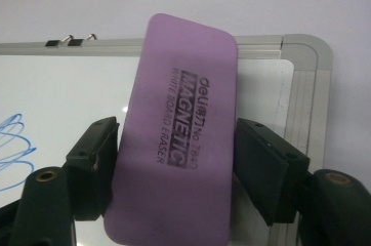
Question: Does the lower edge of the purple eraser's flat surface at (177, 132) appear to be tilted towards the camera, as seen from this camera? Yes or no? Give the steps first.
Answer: Normal (right, down, forward): [0.20, -0.31, -0.93]
Result: yes

